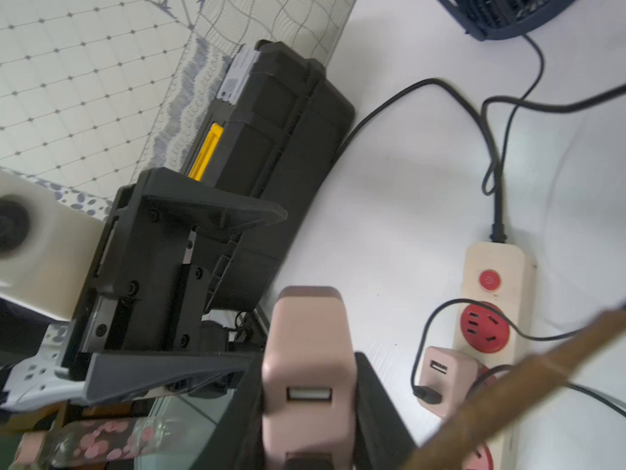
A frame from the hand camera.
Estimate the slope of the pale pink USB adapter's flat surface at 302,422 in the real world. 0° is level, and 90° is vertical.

56°

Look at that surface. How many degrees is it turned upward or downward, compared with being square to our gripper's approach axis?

up by 26°

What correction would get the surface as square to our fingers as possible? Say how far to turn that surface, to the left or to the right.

turn it left by 1°

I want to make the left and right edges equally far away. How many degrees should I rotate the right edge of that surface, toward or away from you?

0°

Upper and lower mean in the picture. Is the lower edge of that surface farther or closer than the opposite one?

farther

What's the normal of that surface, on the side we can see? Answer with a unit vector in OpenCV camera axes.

(0.04, 0.11, -0.99)

